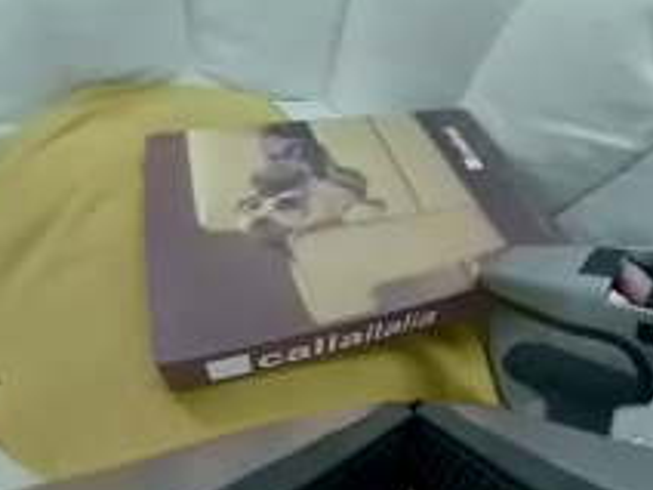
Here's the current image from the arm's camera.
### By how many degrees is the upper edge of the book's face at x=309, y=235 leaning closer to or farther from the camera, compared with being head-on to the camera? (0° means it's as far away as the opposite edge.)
39° farther

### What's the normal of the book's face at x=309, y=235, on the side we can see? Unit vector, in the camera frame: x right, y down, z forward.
[0.07, -0.61, -0.79]

